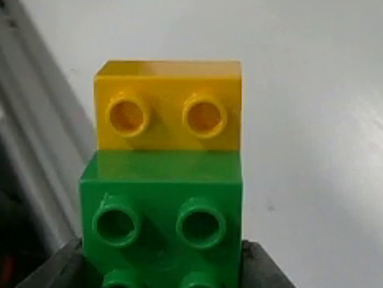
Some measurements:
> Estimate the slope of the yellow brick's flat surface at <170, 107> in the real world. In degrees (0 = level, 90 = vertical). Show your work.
Normal (right, down, forward): [-0.09, 0.14, -0.99]
Up: [-0.52, -0.35, -0.78]
Result: 40°
